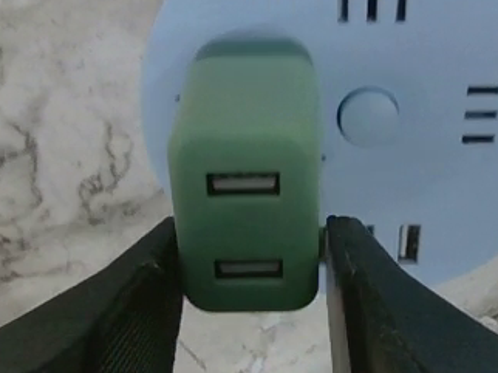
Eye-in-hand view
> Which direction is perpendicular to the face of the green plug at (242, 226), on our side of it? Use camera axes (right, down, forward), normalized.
(-0.05, 0.48, -0.87)
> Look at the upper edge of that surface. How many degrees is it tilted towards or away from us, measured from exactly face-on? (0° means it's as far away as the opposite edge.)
towards by 32°
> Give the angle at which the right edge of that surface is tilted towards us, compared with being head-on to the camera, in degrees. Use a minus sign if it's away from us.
4
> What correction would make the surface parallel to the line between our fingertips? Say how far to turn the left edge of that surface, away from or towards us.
turn it towards us by 1°
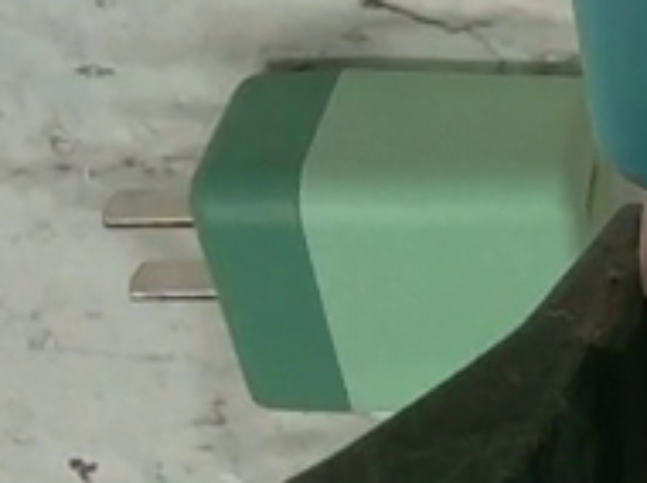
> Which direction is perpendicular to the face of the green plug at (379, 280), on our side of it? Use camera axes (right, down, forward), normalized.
(-0.23, 0.66, -0.71)
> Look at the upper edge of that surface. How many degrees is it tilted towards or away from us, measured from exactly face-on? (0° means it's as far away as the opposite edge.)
towards by 44°
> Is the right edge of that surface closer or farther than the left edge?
closer
